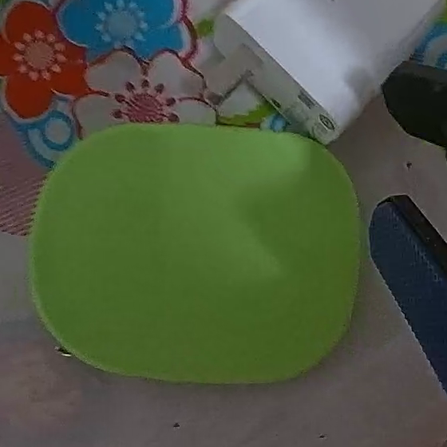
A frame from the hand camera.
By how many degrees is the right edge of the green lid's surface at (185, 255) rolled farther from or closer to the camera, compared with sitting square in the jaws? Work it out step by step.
Normal (right, down, forward): (0.08, -0.03, -1.00)
Line between the fingertips: (0.99, -0.02, 0.14)
Result: 3 degrees closer.
